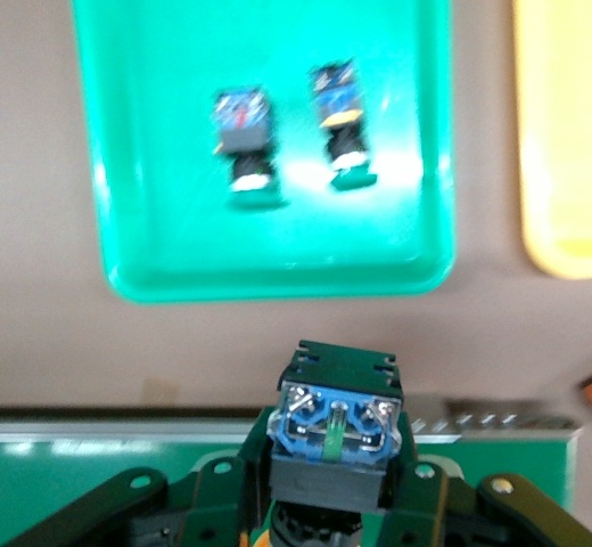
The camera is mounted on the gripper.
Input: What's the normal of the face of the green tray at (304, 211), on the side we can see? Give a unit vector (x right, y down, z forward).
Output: (-0.18, 0.12, -0.98)
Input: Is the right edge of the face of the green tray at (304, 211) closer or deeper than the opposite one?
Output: Closer.
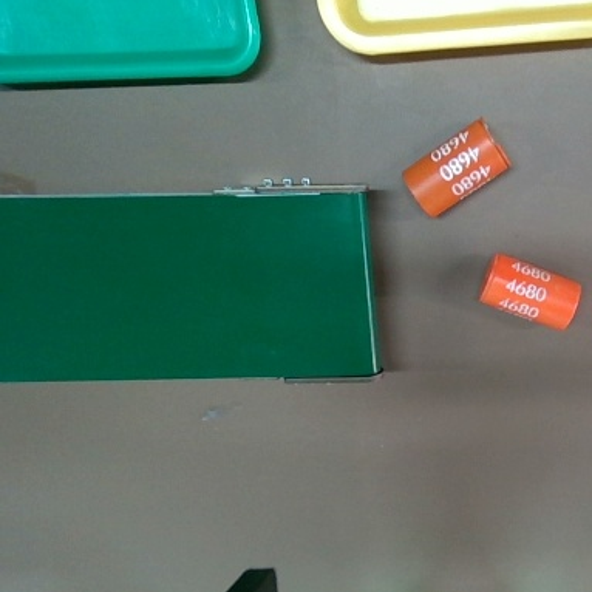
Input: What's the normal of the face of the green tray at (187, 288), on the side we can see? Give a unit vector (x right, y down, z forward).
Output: (-0.26, 0.26, -0.93)
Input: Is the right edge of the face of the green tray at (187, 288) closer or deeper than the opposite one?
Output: Closer.
